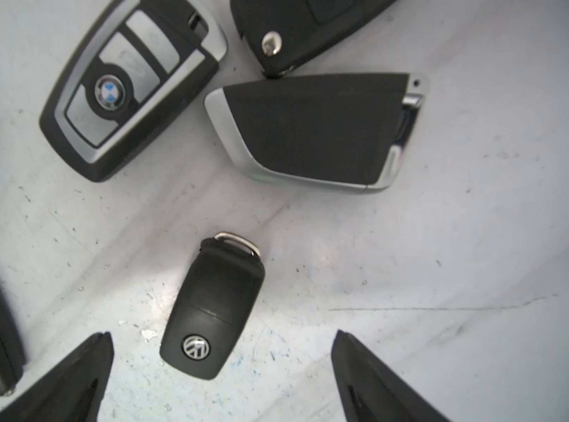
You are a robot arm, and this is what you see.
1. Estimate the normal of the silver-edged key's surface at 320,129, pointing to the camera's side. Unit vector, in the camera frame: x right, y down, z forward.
x=0.16, y=0.20, z=-0.97
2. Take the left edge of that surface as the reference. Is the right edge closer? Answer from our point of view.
No
